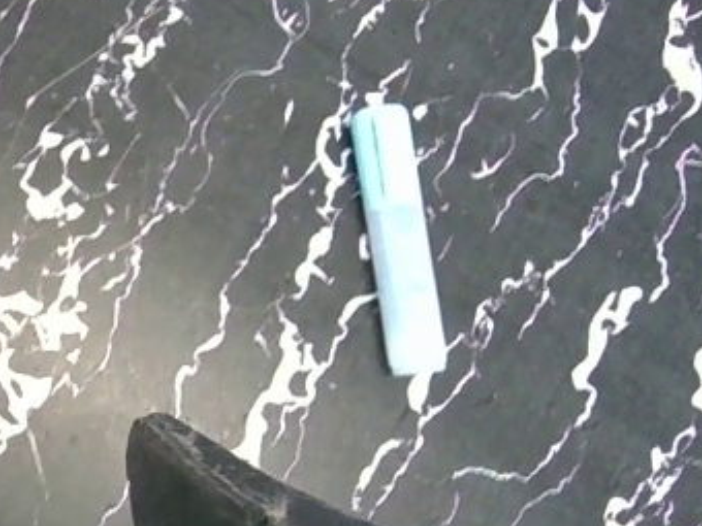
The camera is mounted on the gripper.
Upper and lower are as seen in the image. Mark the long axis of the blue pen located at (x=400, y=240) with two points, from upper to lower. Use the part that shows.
(x=379, y=105) and (x=420, y=374)
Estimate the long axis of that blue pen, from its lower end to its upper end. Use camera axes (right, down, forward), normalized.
(-0.15, -0.99, 0.03)
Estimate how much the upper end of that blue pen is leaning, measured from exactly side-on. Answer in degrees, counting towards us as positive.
-2
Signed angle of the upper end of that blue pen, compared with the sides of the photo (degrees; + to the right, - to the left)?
-9
